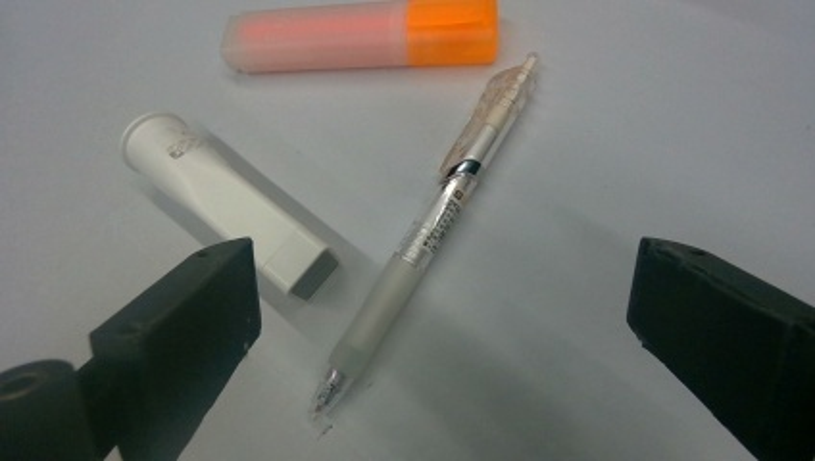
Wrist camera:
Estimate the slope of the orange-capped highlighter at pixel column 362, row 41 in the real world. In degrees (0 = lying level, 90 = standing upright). 0°
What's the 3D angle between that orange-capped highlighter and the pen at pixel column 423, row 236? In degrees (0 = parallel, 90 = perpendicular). 65°
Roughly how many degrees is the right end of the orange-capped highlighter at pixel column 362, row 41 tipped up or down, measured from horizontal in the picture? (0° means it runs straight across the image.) up by 2°
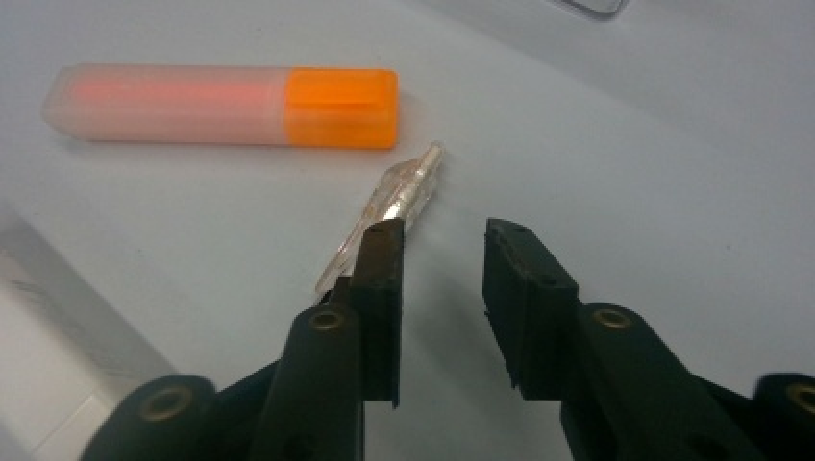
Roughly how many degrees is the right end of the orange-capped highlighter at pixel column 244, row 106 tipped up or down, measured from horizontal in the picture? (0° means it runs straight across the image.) down by 1°
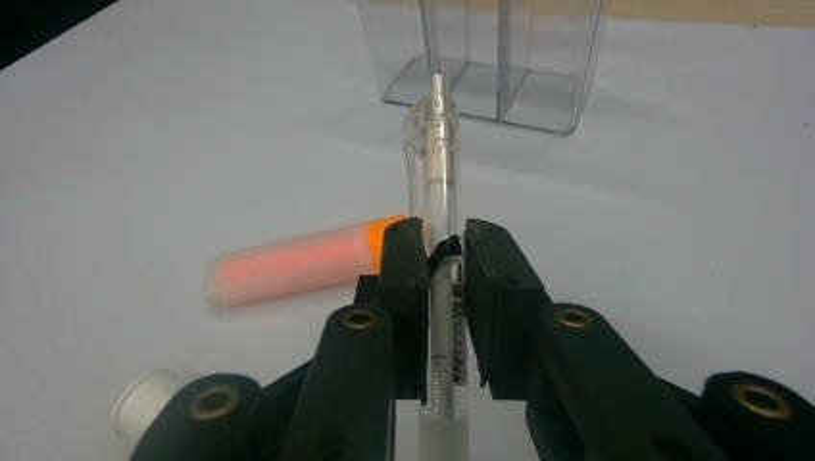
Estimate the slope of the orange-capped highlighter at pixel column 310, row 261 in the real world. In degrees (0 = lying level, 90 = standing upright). 1°
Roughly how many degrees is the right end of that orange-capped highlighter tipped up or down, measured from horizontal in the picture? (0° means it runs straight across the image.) up by 14°
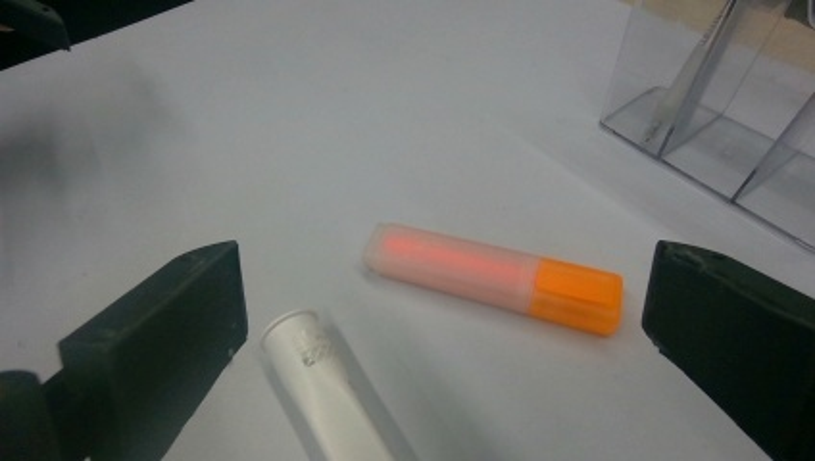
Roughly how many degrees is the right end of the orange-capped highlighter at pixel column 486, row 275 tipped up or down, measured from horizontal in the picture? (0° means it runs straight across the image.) down by 14°
